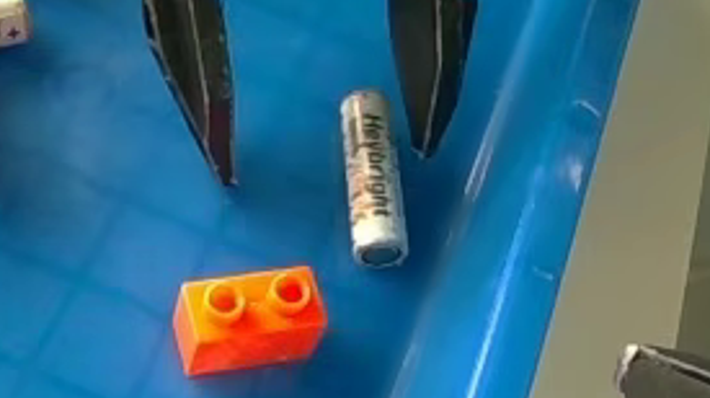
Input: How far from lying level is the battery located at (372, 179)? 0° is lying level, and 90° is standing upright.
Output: 1 degree
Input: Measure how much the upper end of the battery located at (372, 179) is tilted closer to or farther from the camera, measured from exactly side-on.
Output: 34 degrees farther
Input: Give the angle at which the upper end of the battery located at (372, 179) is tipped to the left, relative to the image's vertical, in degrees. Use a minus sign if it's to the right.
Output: 7
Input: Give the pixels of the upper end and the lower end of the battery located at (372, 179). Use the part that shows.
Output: (360, 90) and (383, 266)
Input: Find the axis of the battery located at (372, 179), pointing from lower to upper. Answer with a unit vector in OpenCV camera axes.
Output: (-0.11, -0.84, 0.54)
